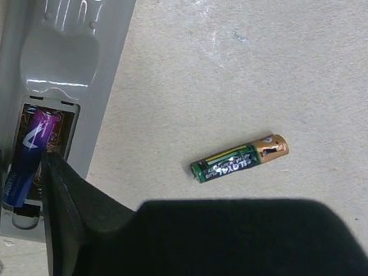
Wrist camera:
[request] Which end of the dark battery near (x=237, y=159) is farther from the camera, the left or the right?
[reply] right
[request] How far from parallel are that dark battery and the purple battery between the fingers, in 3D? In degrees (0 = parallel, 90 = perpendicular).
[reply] 48°
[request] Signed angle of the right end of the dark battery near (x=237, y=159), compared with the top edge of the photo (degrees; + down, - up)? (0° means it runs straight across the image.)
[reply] -18
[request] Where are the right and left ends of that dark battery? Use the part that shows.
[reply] (x=286, y=143) and (x=193, y=174)
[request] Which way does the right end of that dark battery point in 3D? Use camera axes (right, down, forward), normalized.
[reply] x=0.91, y=-0.36, z=0.21
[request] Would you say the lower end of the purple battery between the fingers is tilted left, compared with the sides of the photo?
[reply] yes
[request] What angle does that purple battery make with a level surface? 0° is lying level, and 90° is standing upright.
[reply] 13°
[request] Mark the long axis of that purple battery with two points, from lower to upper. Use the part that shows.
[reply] (x=10, y=205) and (x=47, y=111)
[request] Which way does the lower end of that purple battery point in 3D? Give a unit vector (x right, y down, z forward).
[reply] x=-0.38, y=0.92, z=0.05
